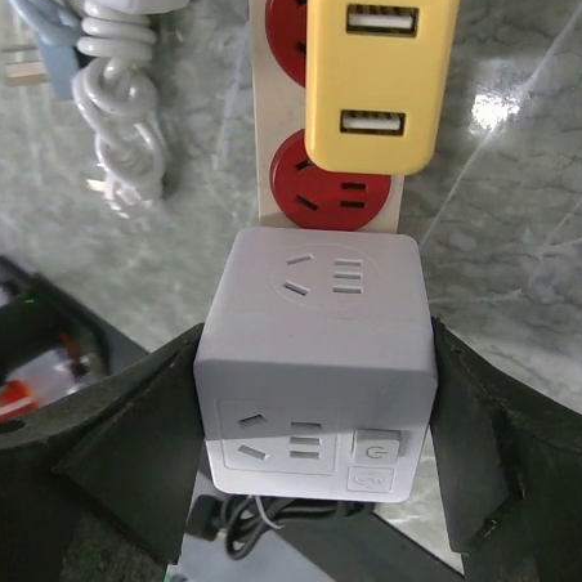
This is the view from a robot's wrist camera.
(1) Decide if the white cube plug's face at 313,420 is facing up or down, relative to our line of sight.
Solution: down
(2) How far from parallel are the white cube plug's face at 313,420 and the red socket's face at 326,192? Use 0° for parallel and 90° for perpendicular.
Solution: 3 degrees
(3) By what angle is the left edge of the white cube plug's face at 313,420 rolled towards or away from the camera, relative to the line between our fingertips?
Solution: 1 degree away from the camera
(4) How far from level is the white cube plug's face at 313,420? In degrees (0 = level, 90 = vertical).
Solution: 35 degrees
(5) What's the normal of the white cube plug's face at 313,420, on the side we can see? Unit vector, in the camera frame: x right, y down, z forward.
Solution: (-0.10, 0.60, -0.80)
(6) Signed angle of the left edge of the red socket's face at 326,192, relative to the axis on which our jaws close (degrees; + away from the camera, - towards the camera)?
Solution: 2
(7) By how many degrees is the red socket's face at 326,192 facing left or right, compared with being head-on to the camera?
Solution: 4 degrees left
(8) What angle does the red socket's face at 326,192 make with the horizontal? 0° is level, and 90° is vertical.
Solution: 35 degrees
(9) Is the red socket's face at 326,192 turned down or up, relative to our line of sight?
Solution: down
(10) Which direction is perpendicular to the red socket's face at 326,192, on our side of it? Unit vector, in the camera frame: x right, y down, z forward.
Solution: (-0.11, 0.64, -0.76)
